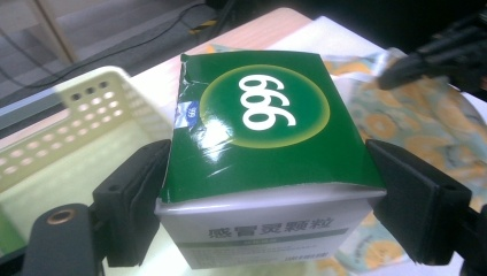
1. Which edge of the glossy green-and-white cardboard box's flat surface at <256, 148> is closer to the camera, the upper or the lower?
Lower
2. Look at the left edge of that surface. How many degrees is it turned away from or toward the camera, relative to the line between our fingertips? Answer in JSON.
{"direction": "away", "degrees": 1}
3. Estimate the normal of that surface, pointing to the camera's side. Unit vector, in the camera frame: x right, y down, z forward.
[-0.02, -0.62, -0.78]
